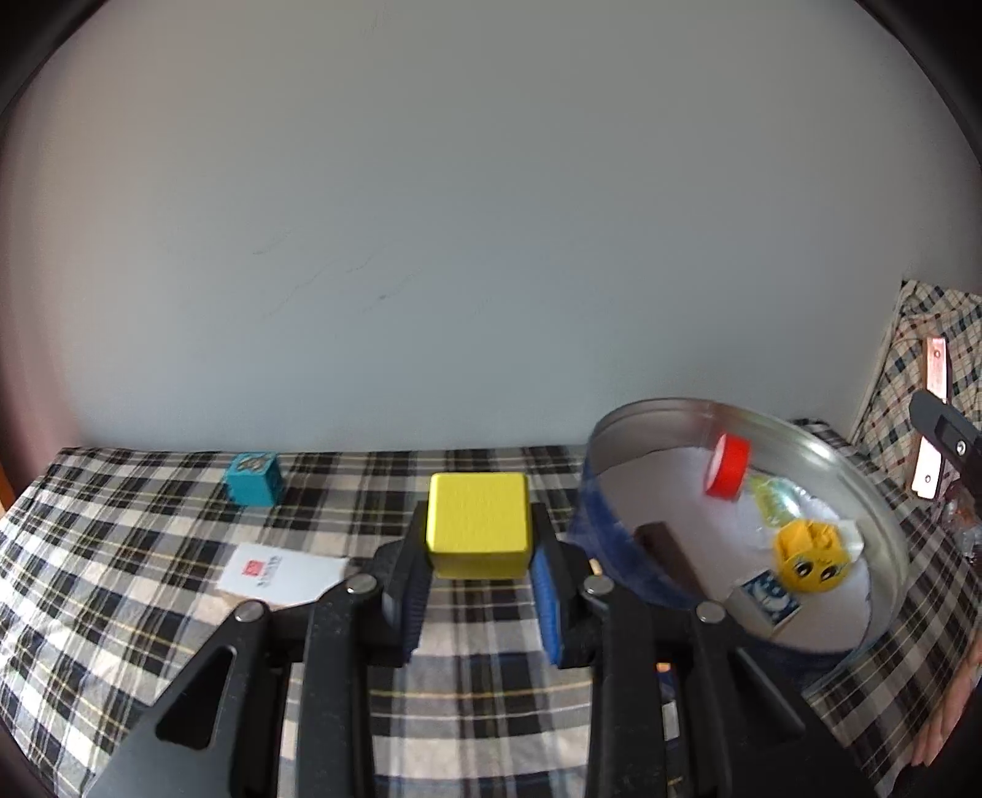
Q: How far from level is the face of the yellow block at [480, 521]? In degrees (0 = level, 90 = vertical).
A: 26°
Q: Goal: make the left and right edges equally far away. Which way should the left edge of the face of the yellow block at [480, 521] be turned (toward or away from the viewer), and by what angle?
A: turn it toward the viewer by 4°
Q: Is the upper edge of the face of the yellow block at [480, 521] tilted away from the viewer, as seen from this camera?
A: yes
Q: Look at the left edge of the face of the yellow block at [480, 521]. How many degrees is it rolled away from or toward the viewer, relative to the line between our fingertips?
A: away from the viewer by 5°
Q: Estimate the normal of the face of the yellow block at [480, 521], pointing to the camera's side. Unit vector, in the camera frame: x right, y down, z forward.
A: (-0.04, -0.62, -0.79)
